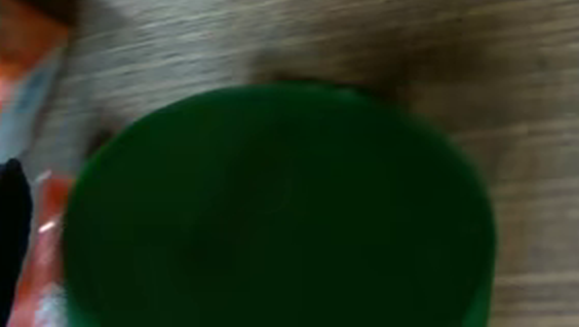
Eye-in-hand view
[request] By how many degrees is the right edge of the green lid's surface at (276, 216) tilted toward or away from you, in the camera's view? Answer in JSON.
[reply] {"direction": "none", "degrees": 0}
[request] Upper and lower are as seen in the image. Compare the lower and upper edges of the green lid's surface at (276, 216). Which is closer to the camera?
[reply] Lower.
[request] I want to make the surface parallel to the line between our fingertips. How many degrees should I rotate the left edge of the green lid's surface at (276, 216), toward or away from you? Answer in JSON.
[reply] {"turn": "away", "degrees": 2}
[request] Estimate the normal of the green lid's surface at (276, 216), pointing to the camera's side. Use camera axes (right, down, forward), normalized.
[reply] [0.01, -0.77, -0.64]
